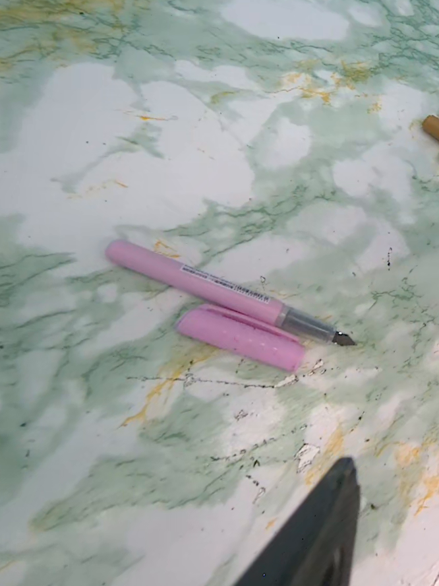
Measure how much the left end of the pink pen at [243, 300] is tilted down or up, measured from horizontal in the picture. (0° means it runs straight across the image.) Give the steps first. Ends: left [107, 247]; right [354, 344]
Result: up by 21°
